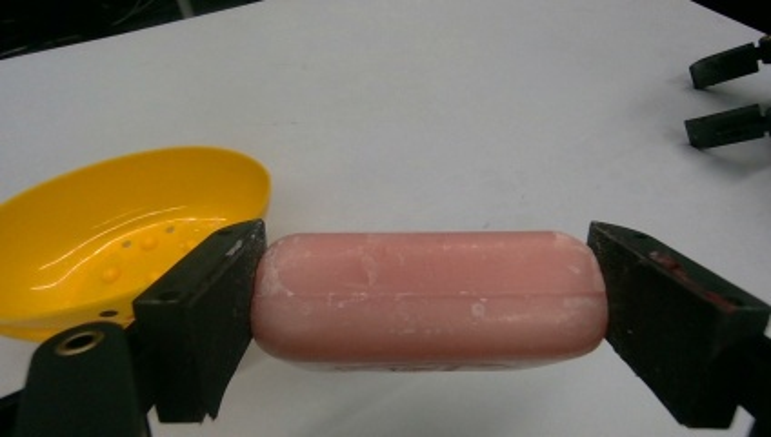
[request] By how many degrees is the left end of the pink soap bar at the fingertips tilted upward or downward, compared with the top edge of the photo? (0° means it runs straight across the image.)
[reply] 0 degrees.
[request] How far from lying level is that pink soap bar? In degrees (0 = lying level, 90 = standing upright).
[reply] 2 degrees.
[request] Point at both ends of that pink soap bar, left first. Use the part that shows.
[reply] (x=253, y=300) and (x=606, y=303)
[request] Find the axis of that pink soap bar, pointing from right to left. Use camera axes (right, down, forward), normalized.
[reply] [-1.00, -0.01, -0.01]
